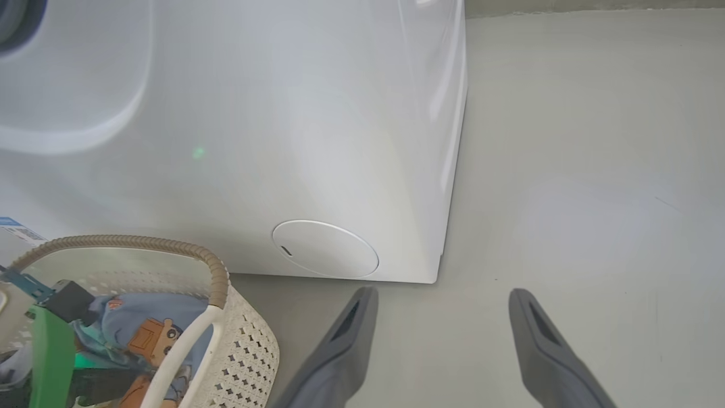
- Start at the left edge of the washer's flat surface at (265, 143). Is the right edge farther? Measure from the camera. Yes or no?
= no
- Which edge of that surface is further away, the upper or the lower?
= lower
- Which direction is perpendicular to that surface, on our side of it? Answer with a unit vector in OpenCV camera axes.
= x=-0.26, y=0.75, z=-0.60
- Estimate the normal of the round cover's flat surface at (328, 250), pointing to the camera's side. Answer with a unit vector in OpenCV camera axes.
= x=-0.26, y=0.76, z=-0.60
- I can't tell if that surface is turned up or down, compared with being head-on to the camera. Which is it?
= down
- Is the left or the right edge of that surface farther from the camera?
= left
